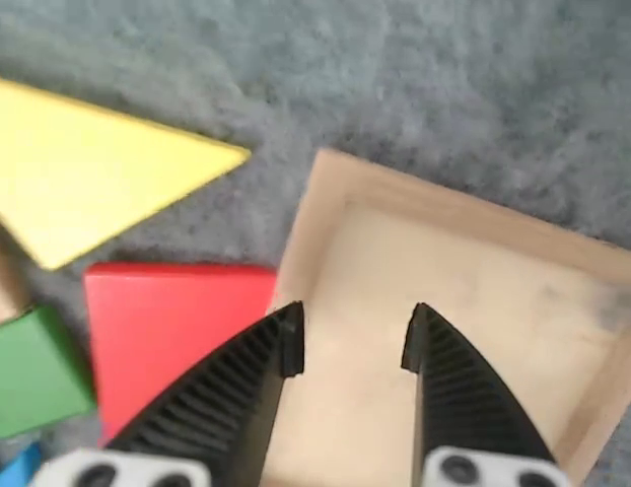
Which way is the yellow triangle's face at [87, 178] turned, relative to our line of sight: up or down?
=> down
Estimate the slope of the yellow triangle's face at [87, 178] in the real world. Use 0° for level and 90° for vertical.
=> 0°
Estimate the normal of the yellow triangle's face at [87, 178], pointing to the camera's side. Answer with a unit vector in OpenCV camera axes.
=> [-0.01, 0.30, -0.96]
